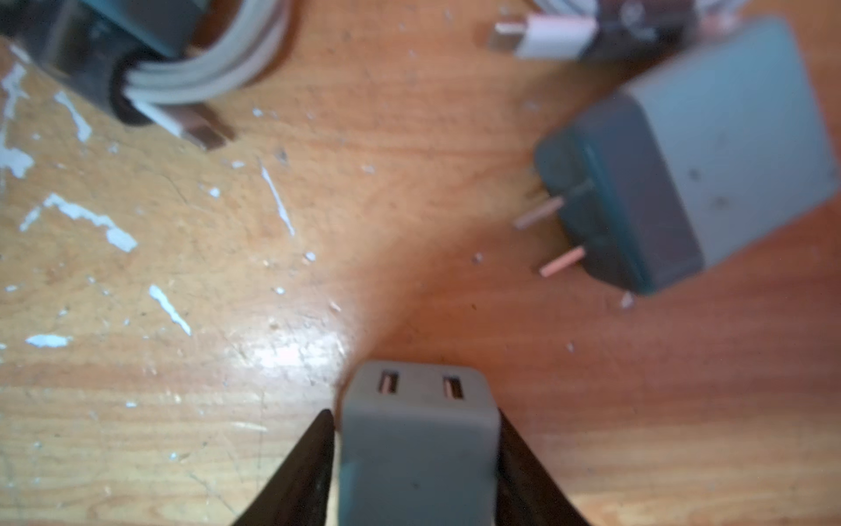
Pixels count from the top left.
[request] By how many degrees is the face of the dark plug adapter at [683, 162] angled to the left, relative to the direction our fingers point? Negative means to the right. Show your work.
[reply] Normal (right, down, forward): [0.01, 0.14, -0.99]
Fingers: [-0.02, -0.46, 0.89]
Result: 1
